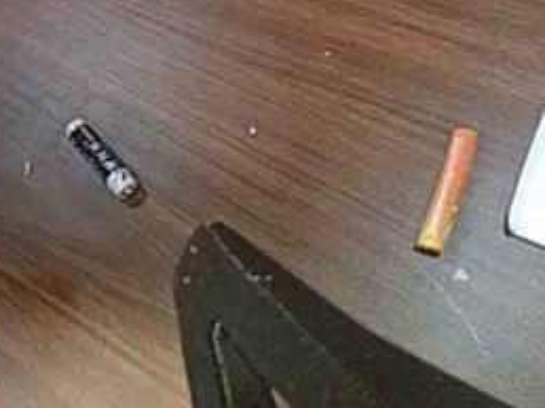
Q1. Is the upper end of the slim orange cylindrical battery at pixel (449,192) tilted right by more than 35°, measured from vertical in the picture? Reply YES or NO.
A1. NO

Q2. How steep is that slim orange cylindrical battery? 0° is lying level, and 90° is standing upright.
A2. 1°

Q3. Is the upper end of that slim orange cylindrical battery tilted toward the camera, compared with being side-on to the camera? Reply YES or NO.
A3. NO

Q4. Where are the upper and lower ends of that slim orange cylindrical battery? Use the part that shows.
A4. (468,129) and (427,254)

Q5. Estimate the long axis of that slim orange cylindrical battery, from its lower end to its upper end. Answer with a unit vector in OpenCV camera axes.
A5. x=0.38, y=-0.91, z=0.16

